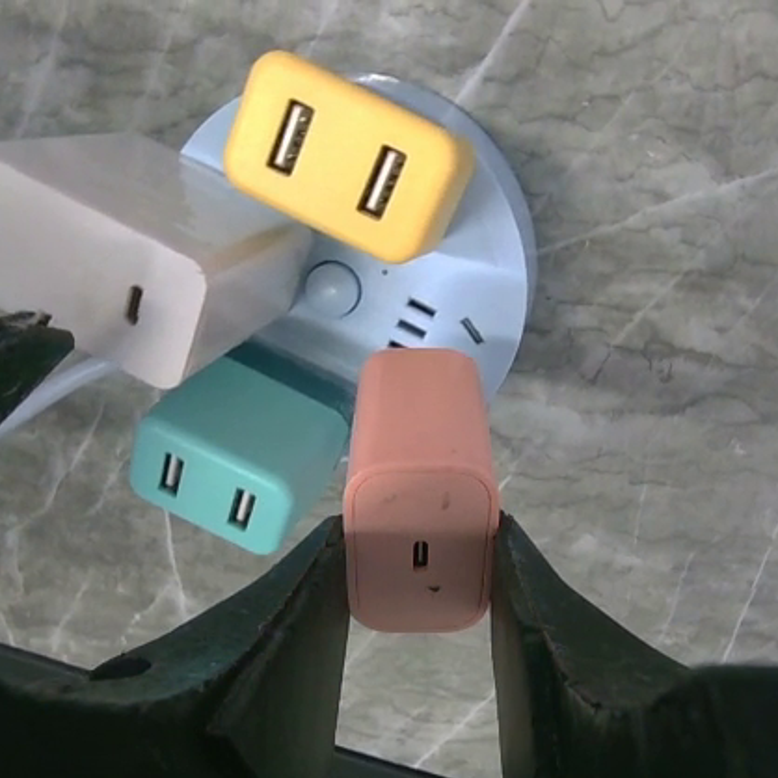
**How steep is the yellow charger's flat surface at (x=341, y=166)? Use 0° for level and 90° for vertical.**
7°

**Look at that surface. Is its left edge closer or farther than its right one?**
farther

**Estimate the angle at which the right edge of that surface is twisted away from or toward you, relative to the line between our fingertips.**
6° toward

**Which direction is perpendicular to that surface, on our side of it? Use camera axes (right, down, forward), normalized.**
[-0.18, 0.28, -0.94]

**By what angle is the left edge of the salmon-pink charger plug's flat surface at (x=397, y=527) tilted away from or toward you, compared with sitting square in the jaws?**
3° toward

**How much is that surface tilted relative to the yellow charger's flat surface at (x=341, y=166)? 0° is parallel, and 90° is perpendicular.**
15°

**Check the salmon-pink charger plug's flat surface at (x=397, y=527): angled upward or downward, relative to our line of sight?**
down

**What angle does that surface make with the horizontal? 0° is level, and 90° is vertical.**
14°

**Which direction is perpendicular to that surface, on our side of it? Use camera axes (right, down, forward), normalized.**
[-0.03, 0.48, -0.87]

